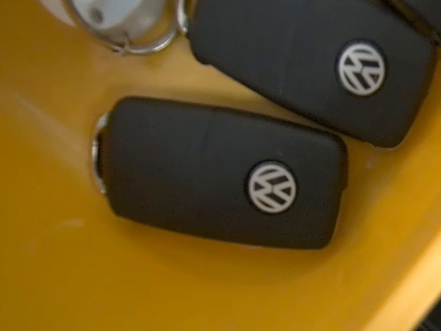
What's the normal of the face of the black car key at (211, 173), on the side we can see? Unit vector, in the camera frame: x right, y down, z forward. x=-0.34, y=-0.01, z=-0.94
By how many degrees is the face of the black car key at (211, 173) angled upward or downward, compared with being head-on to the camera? 0°
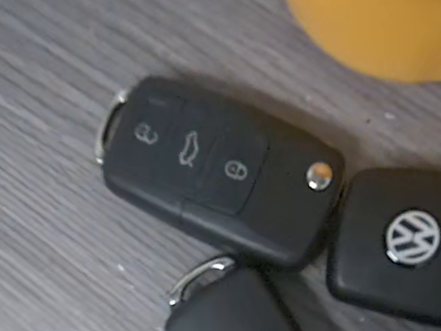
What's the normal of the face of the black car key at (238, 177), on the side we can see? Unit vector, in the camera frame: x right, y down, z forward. x=-0.22, y=-0.30, z=-0.93
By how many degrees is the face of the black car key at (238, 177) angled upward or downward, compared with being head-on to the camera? Upward by 17°
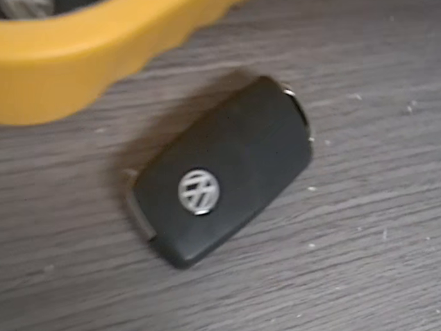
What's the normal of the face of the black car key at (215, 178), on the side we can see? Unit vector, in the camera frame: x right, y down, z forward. x=0.36, y=-0.25, z=-0.90
